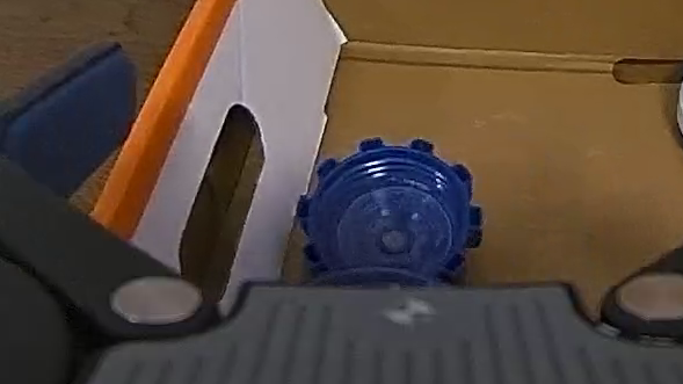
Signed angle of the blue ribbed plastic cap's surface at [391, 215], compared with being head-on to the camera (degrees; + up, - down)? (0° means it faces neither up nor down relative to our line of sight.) 35
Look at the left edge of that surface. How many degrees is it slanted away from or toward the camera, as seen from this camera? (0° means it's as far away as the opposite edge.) Away from the camera by 3 deg.
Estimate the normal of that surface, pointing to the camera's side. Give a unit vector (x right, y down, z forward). x=-0.08, y=-0.60, z=-0.80
